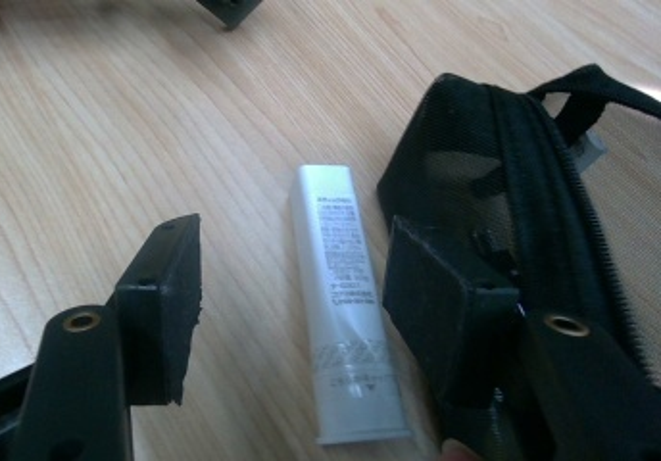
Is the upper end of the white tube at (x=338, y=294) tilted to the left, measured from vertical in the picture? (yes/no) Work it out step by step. Ends: upper (x=318, y=163); lower (x=360, y=441)
Result: Yes.
